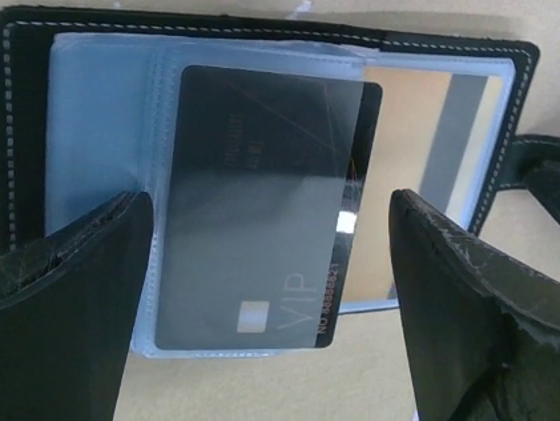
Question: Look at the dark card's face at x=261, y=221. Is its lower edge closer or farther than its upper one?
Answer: farther

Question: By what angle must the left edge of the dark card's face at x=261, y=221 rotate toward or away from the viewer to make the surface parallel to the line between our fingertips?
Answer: turn it away from the viewer by 15 deg

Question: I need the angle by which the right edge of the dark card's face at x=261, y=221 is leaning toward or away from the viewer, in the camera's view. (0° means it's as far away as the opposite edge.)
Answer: away from the viewer by 14 deg

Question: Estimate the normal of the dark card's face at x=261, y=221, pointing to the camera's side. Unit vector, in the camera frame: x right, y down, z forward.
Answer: (0.24, 0.47, -0.85)

